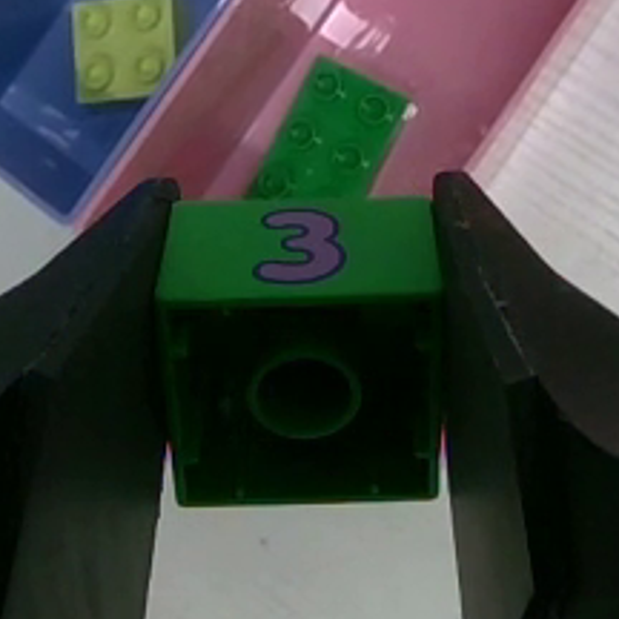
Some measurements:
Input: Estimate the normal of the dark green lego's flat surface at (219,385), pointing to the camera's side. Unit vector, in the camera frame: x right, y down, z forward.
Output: (0.01, 0.49, -0.87)
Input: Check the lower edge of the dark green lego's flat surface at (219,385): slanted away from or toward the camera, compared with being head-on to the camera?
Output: Away.
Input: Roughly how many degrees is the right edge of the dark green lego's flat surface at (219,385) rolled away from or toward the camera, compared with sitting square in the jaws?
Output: Away by 2°.
